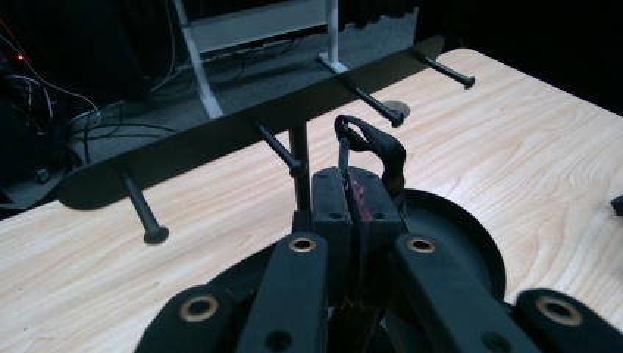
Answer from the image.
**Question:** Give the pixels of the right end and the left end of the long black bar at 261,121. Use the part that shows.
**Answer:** 445,47 and 61,202

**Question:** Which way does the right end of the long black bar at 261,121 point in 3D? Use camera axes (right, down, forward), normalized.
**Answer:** [0.81, -0.42, 0.41]

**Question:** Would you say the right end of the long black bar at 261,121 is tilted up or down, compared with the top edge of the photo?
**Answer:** Up

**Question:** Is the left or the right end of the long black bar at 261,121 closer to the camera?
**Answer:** Left

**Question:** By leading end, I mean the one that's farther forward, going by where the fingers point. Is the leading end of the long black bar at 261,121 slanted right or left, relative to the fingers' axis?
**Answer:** Right

